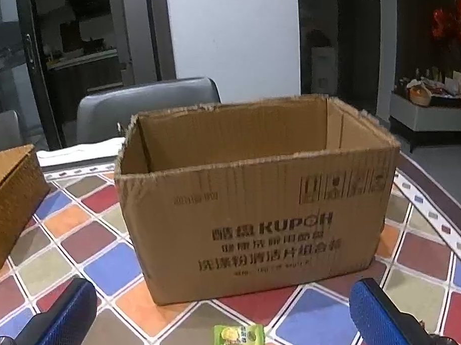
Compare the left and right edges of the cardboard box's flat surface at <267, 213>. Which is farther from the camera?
right

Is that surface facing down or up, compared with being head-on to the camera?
down

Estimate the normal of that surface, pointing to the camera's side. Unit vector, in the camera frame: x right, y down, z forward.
x=0.14, y=0.48, z=-0.87

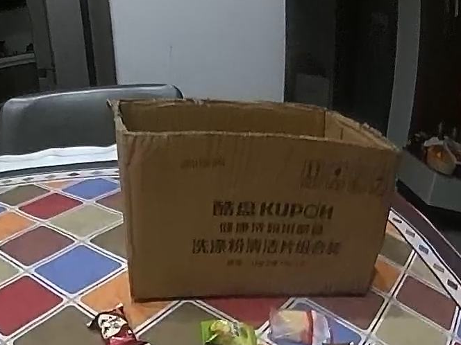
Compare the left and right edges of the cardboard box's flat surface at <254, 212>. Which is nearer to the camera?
left

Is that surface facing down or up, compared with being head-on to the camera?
down

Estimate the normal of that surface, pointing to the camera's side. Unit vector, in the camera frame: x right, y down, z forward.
x=0.22, y=0.35, z=-0.91

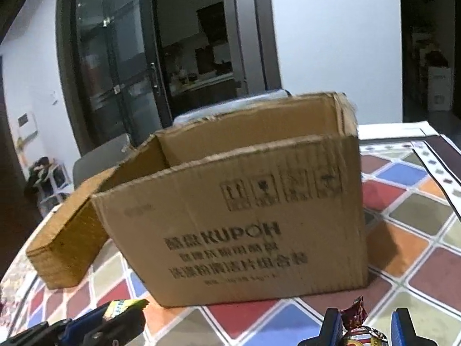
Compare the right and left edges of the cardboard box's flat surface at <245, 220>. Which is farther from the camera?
left

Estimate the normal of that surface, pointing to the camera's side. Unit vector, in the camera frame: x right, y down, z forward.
x=-0.25, y=0.46, z=-0.85

